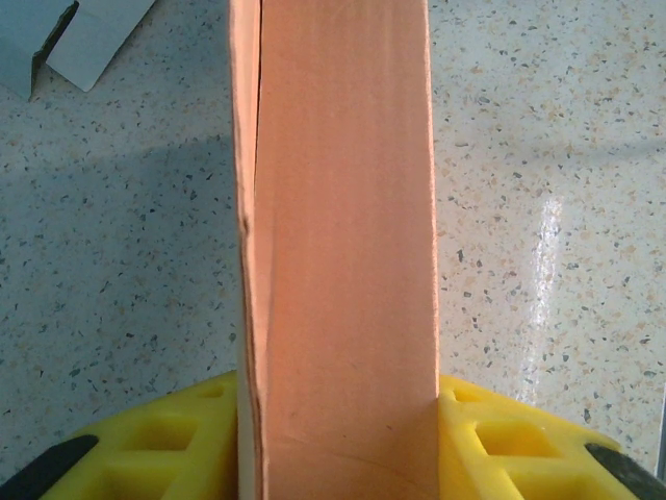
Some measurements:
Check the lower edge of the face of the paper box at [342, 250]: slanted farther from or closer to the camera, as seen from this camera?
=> Closer
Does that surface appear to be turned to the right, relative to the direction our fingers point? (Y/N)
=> Y
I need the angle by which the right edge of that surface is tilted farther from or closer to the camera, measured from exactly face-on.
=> 10° farther
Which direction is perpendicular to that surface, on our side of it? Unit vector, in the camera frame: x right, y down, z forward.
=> [0.14, -0.15, -0.98]
